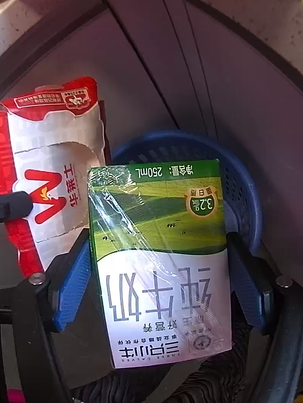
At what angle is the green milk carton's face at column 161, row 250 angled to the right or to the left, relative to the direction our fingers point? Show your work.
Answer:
Normal (right, down, forward): (0.03, -0.04, -1.00)
Fingers: (0.02, -0.38, 0.92)
Result: to the right by 3°
